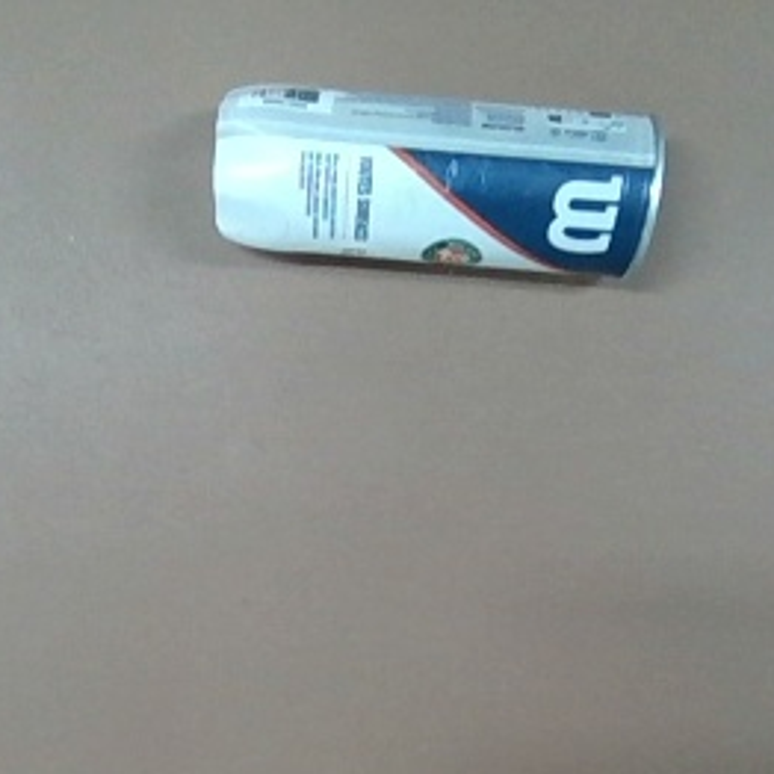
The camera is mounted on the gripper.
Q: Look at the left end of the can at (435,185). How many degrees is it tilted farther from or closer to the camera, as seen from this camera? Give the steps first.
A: Ends: left (215,164); right (657,208)
Axis, right to left (right, down, forward): (-1.00, -0.10, -0.02)
Result: Closer by 2°.
